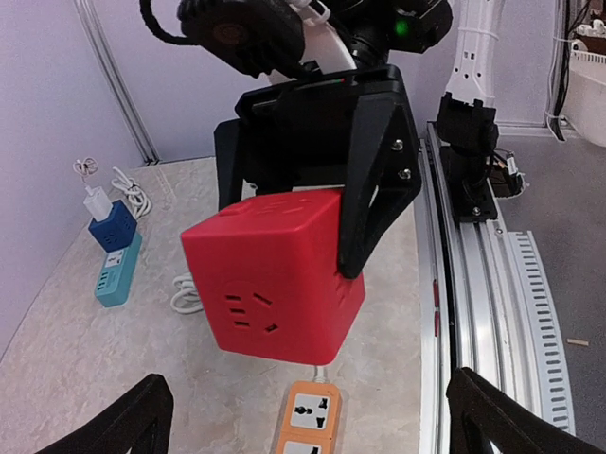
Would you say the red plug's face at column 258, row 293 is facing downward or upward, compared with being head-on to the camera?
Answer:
Down
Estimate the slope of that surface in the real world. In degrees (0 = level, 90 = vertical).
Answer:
66°
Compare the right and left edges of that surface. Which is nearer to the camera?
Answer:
Right
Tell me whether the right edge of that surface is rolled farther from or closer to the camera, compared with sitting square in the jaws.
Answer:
Closer
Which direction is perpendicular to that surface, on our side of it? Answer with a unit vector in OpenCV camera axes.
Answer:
[-0.37, 0.36, -0.86]
